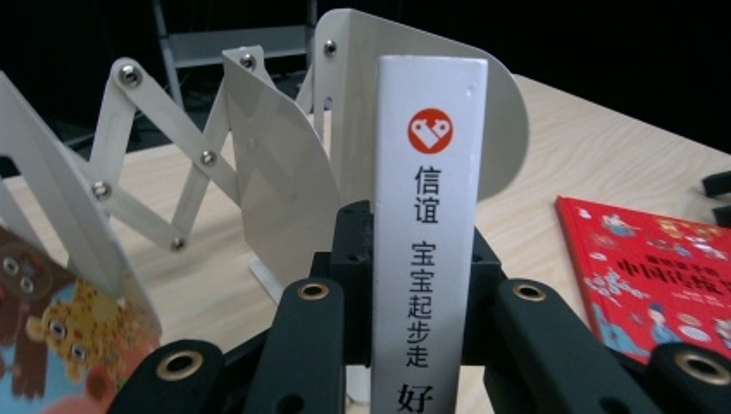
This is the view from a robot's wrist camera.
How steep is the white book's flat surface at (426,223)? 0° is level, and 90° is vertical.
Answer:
70 degrees.
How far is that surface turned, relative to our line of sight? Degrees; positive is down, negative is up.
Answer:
18
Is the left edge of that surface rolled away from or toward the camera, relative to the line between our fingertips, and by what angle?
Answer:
2 degrees away.
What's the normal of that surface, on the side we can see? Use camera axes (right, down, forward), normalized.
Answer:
x=-0.03, y=0.27, z=-0.96
